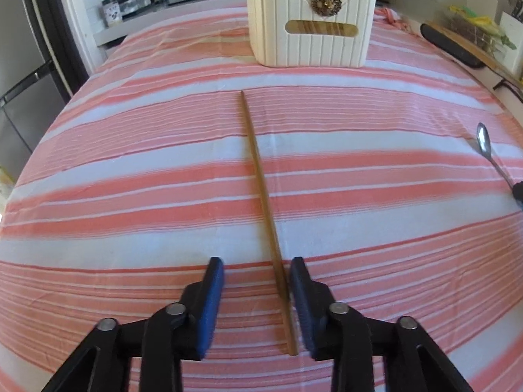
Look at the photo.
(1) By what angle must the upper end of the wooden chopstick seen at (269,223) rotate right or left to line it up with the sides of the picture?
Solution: turn it right by 11°
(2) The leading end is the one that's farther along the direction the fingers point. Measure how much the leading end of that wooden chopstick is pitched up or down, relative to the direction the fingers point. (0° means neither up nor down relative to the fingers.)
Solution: up by 41°
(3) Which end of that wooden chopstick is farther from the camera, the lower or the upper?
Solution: the upper end
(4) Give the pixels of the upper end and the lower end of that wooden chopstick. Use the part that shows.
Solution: (242,91) and (294,355)
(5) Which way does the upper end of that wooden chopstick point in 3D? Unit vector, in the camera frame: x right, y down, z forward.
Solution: (-0.16, -0.80, 0.58)
